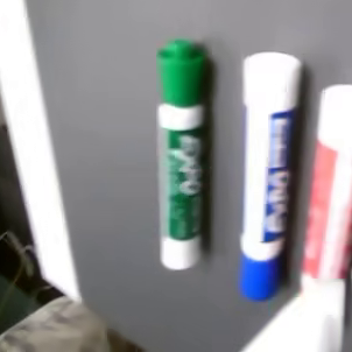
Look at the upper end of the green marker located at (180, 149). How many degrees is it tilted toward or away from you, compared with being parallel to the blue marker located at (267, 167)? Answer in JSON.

{"direction": "away", "degrees": 1}

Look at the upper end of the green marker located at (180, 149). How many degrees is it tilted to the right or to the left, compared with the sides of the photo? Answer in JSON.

{"direction": "none", "degrees": 0}

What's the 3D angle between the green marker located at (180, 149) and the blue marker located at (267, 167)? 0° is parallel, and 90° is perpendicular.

2 degrees

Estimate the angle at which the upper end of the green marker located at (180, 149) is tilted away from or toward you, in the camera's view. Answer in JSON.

{"direction": "toward", "degrees": 33}

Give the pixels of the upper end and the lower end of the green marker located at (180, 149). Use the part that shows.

(179, 40) and (181, 269)

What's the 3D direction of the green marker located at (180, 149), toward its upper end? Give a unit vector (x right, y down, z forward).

x=-0.04, y=-0.83, z=-0.55

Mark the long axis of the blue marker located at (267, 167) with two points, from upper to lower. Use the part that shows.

(273, 52) and (259, 300)

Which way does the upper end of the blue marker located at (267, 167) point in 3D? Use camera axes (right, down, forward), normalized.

x=-0.06, y=-0.82, z=-0.57

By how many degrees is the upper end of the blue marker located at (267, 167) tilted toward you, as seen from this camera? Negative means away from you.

37

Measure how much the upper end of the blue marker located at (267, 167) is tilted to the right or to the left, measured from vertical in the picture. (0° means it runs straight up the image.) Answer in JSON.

{"direction": "right", "degrees": 3}

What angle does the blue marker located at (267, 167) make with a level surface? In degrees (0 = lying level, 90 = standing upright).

0 degrees

